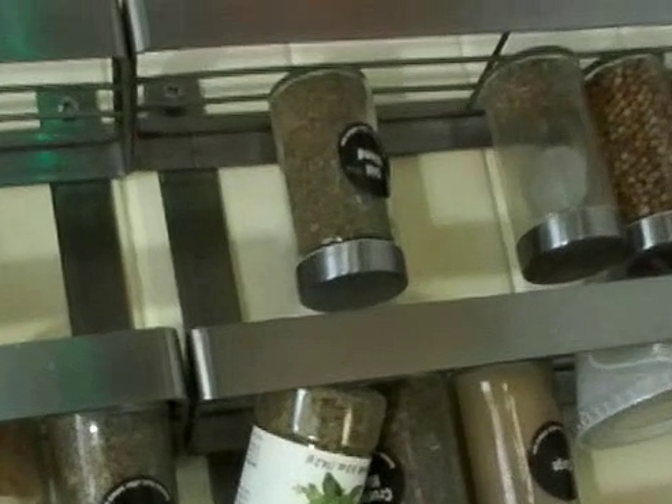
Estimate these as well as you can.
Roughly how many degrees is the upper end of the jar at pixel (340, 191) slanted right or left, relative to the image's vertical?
Left by 7 deg

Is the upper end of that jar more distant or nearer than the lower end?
More distant

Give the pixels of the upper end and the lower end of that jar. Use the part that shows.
(324, 67) and (355, 308)

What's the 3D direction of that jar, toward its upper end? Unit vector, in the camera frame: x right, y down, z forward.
(-0.12, -0.92, 0.37)

